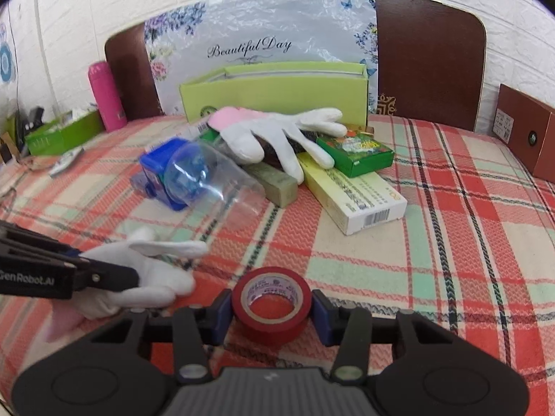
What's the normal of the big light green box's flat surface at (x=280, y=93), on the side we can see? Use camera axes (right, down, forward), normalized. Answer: [-0.28, 0.62, -0.73]
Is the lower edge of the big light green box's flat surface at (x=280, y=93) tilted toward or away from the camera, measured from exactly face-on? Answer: Away from the camera.
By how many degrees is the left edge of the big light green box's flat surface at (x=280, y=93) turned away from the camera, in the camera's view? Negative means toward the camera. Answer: 16
